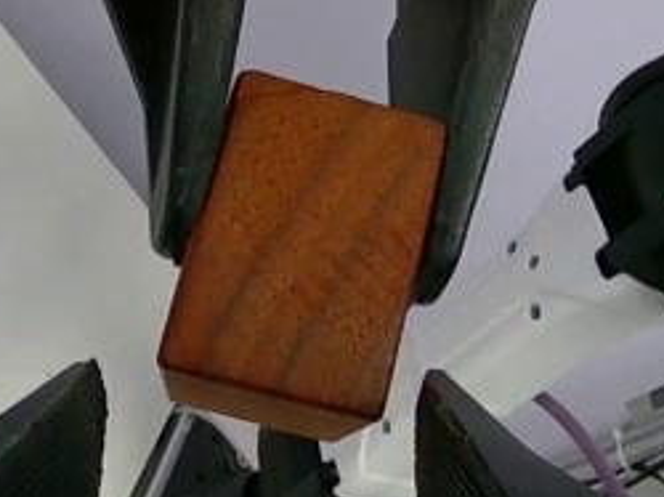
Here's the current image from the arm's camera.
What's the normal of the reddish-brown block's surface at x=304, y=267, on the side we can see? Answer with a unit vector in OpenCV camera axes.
x=0.12, y=-0.24, z=-0.96
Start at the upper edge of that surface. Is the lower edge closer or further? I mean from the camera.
closer
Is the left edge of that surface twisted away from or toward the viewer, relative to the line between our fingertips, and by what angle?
5° toward the viewer
